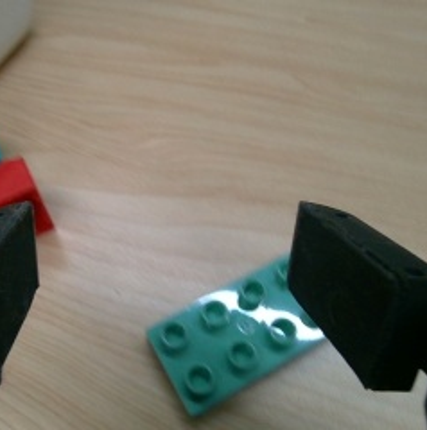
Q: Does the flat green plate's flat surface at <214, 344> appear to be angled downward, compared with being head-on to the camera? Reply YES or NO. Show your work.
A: Normal (right, down, forward): x=0.13, y=-0.49, z=-0.86
Result: NO
